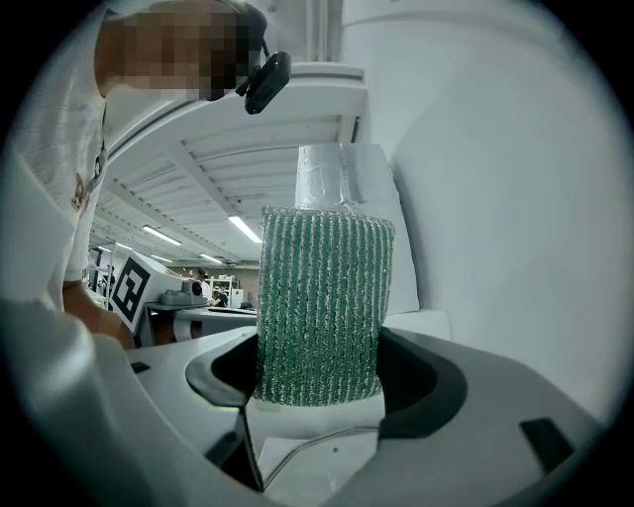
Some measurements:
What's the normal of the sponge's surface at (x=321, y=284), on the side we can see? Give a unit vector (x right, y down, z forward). [0.05, -0.21, -0.98]
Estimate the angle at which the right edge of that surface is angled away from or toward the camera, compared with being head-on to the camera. 5 degrees away from the camera
